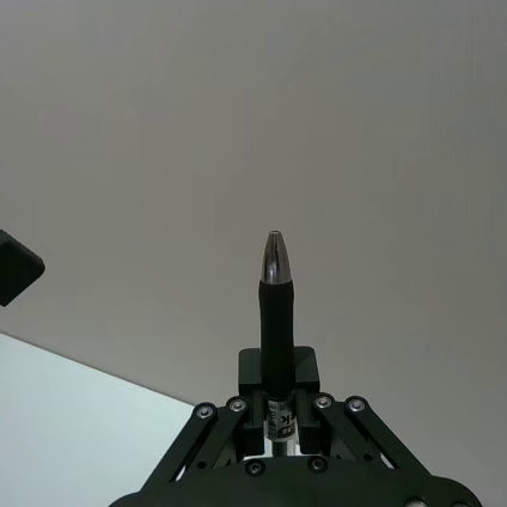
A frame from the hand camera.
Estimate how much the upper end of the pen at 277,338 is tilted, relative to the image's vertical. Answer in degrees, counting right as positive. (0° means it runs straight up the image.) -2
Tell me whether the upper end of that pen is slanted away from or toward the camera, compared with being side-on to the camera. toward
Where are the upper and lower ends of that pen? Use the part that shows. 274,231 and 281,456
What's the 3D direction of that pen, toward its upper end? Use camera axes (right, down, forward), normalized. (-0.04, -0.97, -0.24)
